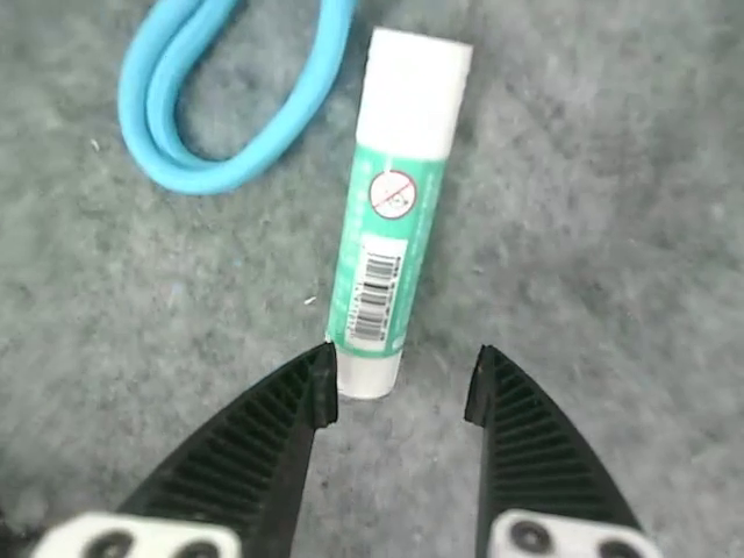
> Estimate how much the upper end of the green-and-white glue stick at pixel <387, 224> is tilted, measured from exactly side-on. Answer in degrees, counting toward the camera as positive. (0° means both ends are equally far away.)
22
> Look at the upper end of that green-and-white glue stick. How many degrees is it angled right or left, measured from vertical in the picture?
10 degrees right
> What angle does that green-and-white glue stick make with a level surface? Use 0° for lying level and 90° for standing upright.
3 degrees
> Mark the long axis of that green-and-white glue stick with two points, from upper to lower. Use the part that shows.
<420, 35> and <357, 398>
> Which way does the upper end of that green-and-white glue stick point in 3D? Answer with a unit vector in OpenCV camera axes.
(0.15, -0.89, -0.43)
